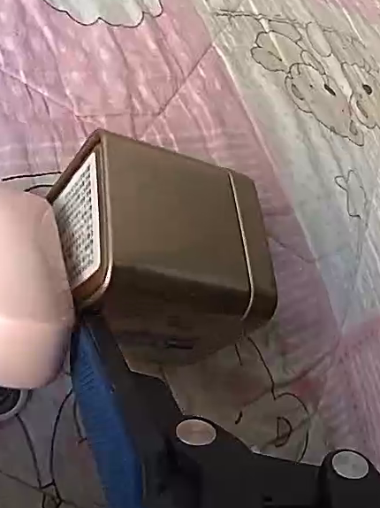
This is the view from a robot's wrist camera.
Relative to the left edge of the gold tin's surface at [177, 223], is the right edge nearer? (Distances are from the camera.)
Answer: no
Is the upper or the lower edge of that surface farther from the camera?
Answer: upper
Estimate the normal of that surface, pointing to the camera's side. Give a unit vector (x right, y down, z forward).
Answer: [0.55, -0.42, -0.72]
